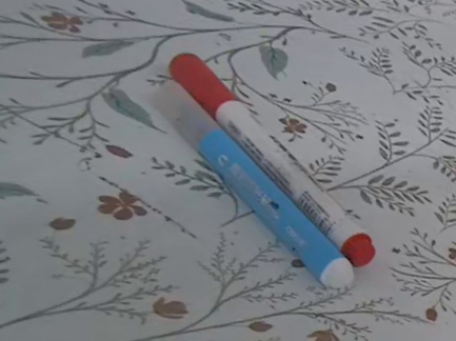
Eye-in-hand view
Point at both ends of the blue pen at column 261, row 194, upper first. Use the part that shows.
column 159, row 86 and column 347, row 286
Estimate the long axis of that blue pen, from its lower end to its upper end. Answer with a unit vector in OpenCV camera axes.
x=-0.45, y=-0.54, z=0.71
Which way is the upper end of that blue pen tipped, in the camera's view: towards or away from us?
away from us
